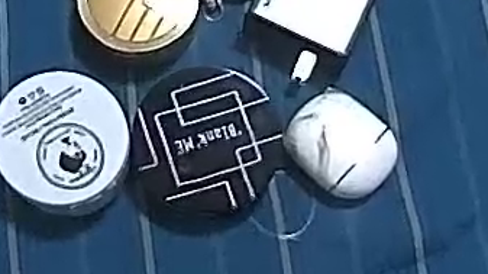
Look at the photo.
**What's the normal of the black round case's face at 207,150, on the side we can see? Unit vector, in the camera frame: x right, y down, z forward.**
x=0.07, y=-0.18, z=-0.98

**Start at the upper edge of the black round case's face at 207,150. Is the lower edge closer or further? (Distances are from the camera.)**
Closer

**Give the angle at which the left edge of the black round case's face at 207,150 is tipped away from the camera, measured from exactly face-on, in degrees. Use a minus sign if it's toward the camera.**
-2

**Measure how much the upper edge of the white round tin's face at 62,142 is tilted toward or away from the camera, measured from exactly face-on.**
Away by 14 deg

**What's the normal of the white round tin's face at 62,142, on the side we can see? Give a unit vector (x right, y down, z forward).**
x=0.06, y=-0.24, z=-0.97

